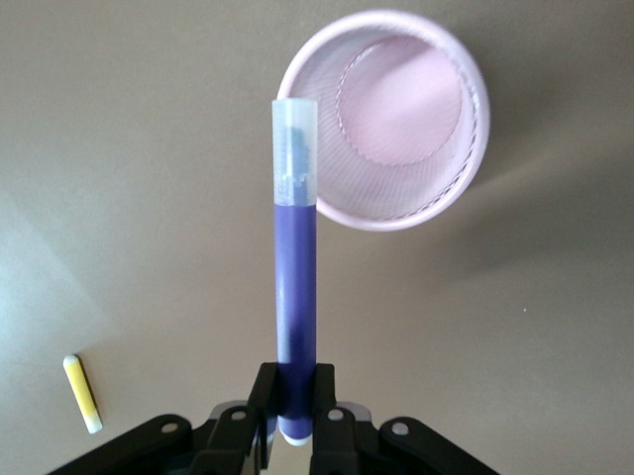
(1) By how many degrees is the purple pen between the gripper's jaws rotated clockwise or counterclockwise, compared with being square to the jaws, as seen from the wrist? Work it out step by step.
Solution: Ends: lower (296, 445); upper (296, 98)
Axis, upper to lower (right, down, forward): [-0.01, 0.97, 0.22]
Fingers: [0.01, -0.08, 1.00]
Result: 2° clockwise
